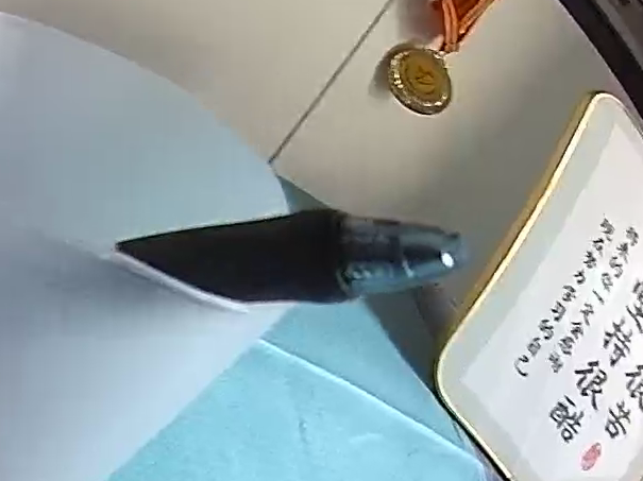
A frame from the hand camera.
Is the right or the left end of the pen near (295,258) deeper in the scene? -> The left end.
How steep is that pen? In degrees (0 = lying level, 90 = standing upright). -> 48°.
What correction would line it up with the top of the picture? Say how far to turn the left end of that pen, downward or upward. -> 0°.
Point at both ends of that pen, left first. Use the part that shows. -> (119,268) and (467,265)
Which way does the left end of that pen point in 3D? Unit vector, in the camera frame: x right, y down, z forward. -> [-0.99, 0.08, 0.10]
